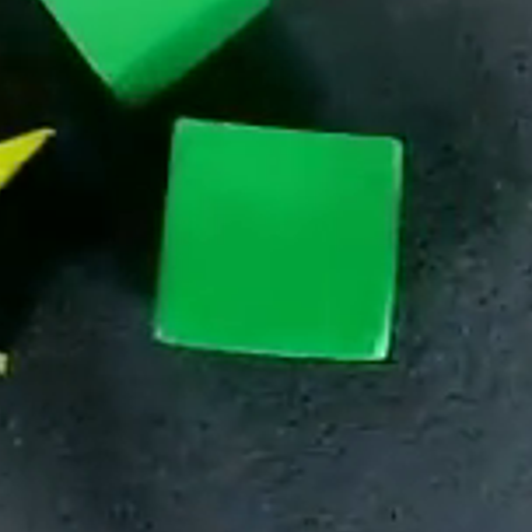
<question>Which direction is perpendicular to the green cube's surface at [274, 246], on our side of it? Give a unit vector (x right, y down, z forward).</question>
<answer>[0.02, 0.07, -1.00]</answer>
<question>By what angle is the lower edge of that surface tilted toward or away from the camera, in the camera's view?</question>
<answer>Away from the camera by 3°.</answer>
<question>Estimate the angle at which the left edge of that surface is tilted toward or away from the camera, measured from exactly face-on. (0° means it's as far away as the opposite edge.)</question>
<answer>Toward the camera by 2°.</answer>
